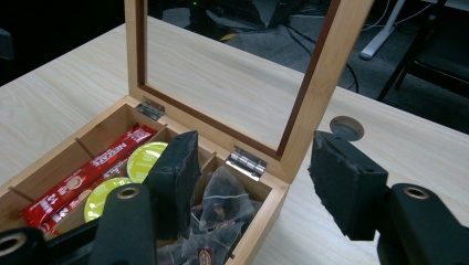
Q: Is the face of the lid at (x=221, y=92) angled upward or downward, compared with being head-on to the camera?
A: down
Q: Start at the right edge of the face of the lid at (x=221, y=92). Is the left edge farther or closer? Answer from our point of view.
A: farther
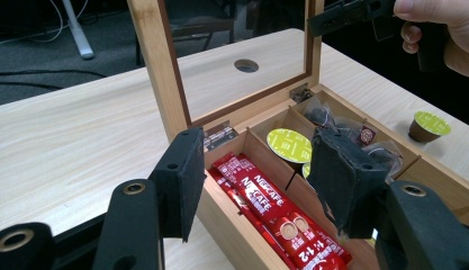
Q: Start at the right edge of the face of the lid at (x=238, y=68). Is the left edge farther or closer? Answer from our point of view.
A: closer
